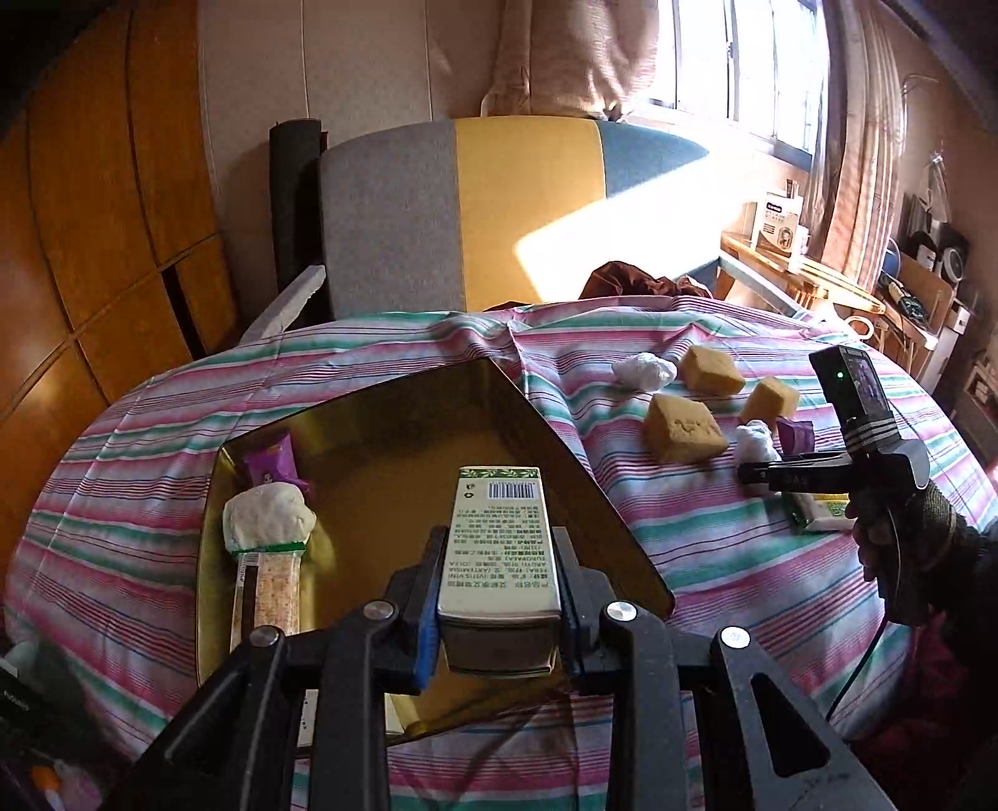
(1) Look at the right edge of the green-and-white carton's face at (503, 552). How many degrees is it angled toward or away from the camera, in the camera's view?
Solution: 2° toward
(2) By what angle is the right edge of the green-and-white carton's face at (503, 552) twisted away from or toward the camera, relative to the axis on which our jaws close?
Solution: 3° toward
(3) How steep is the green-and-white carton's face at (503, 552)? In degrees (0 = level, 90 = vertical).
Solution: 16°
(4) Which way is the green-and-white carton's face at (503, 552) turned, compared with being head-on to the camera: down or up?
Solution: up
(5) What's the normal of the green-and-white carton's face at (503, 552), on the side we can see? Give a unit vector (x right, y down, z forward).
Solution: [-0.03, -0.93, -0.38]
